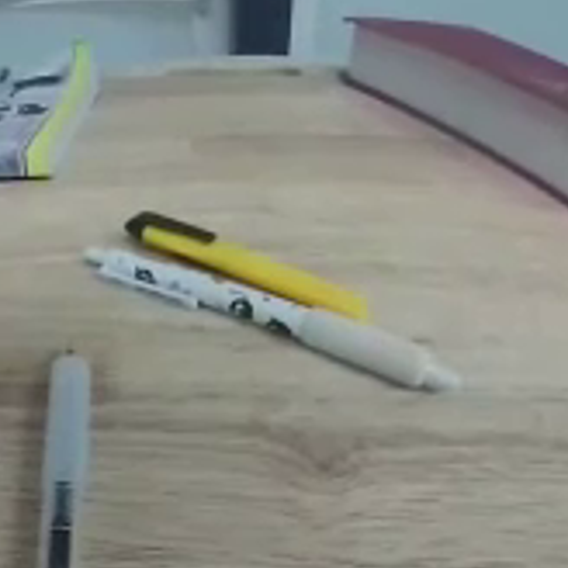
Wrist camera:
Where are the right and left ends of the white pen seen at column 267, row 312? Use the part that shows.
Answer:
column 458, row 384 and column 87, row 255
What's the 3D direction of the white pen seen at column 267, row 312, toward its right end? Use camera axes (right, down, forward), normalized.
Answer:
(0.94, 0.31, -0.16)
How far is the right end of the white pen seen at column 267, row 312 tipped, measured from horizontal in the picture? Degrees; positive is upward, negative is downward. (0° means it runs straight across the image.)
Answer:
-19
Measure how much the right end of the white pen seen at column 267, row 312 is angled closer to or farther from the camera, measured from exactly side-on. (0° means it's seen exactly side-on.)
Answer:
closer by 11 degrees
